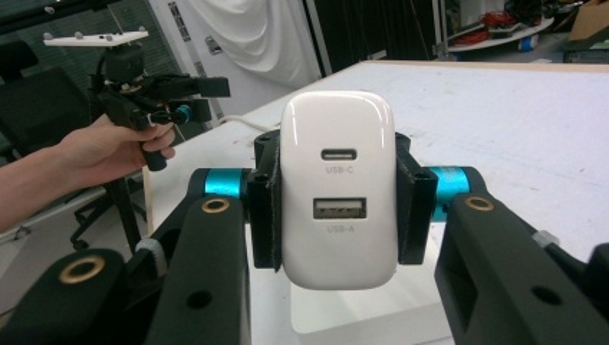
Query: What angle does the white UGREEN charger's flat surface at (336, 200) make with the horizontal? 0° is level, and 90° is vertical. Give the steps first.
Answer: Normal (right, down, forward): x=-0.08, y=0.00, z=-1.00
Up: x=-0.29, y=-0.83, z=-0.47
Result: 60 degrees
